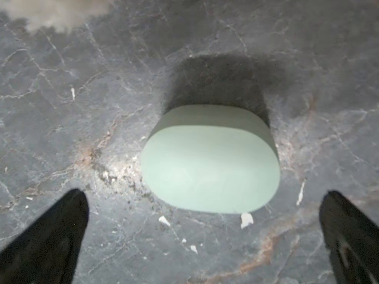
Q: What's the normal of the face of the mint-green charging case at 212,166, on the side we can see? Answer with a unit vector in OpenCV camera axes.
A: x=-0.21, y=0.56, z=-0.80
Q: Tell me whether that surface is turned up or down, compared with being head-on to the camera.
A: Down.
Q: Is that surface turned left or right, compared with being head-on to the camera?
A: Left.
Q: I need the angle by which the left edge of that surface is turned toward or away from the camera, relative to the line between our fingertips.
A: Away from the camera by 10°.
